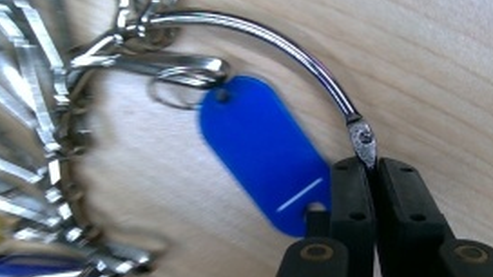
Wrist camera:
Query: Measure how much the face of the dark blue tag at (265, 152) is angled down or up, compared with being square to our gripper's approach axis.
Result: 3° down
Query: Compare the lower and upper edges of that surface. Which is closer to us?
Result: the upper edge
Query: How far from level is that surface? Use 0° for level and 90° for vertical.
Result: 1°
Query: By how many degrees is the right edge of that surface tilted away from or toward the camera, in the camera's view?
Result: 6° toward the camera
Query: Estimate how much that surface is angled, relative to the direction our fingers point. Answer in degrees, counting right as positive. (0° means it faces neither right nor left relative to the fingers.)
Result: 4
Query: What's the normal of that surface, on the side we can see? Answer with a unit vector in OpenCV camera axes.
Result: [-0.15, 0.25, -0.96]
